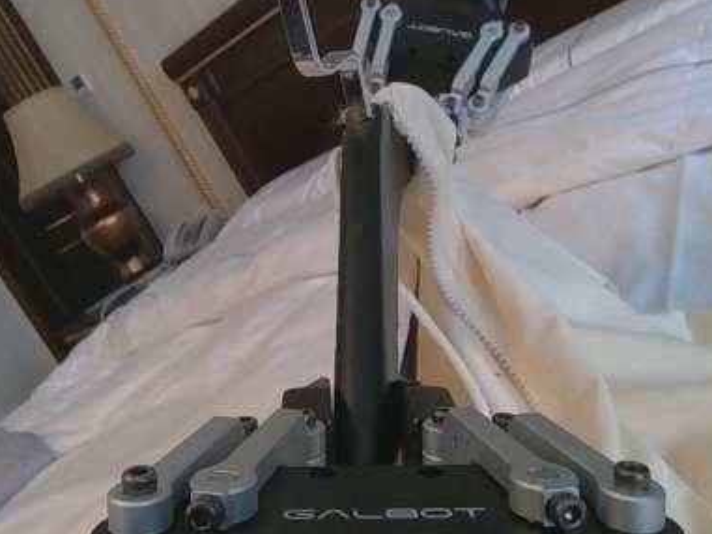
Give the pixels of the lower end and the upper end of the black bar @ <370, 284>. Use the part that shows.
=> <360, 465> and <380, 107>
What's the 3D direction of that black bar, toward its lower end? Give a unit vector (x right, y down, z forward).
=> [-0.06, 0.78, -0.62]
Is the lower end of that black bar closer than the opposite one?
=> yes
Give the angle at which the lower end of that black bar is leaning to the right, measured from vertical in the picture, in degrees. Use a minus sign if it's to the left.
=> -3
